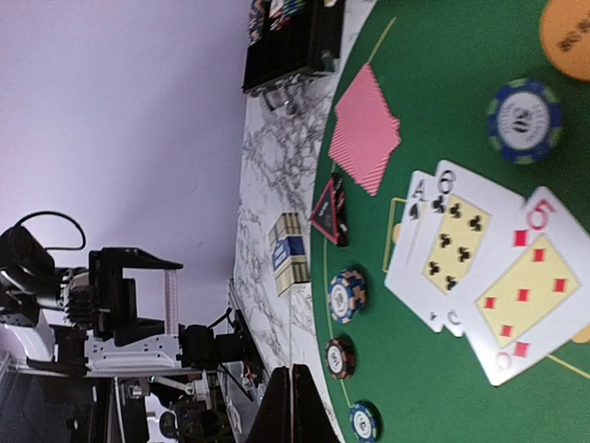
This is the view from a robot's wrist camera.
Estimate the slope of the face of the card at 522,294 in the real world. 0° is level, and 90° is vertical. 1°
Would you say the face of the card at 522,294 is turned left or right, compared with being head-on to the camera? left
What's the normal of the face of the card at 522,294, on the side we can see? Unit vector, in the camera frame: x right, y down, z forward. (-0.92, 0.01, -0.39)
